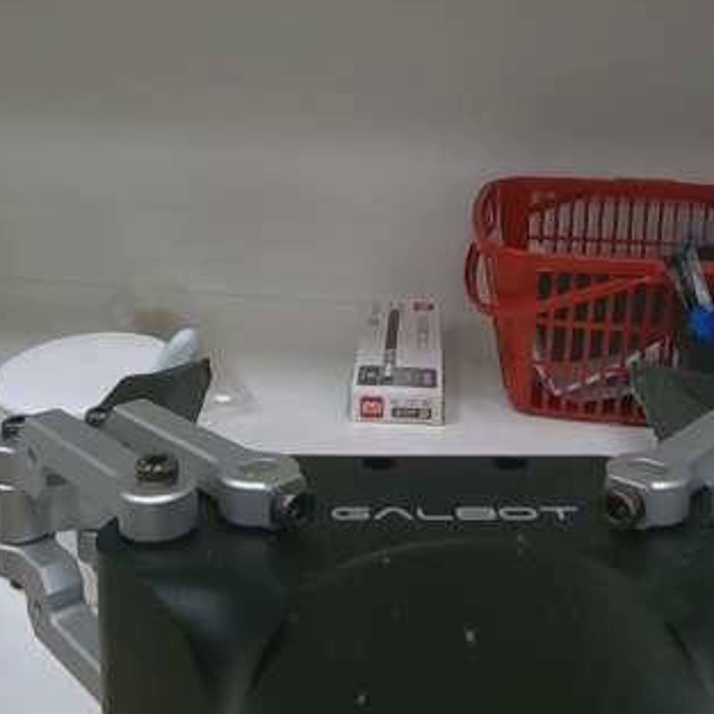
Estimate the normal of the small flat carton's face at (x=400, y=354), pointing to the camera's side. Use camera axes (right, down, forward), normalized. x=-0.01, y=-0.89, z=-0.45
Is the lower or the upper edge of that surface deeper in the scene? upper
